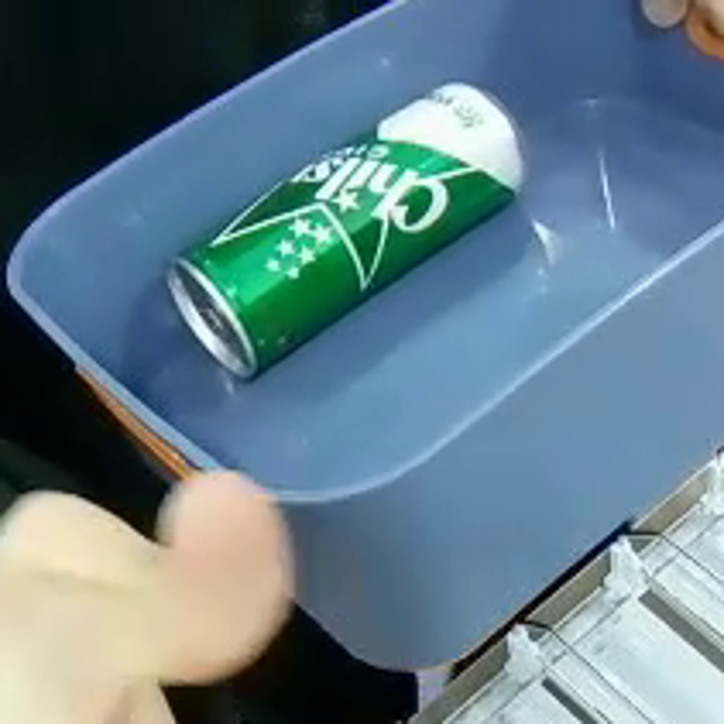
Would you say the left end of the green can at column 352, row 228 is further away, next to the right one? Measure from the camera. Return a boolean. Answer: false
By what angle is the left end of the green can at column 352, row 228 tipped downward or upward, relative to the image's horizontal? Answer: 34 deg down
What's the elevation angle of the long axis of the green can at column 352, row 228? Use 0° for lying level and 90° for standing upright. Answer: 1 deg
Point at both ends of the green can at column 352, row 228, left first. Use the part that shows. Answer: column 196, row 337 and column 513, row 126
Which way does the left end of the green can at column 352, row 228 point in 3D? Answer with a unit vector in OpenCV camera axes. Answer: x=-0.76, y=0.57, z=-0.32
